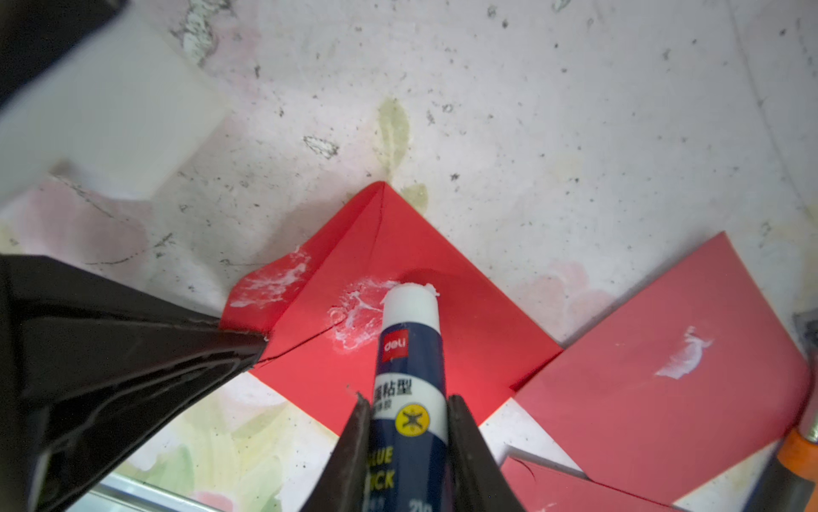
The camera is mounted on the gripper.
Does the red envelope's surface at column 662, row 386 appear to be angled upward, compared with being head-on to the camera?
no
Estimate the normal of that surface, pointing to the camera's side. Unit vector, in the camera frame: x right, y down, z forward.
x=-0.01, y=0.26, z=-0.97
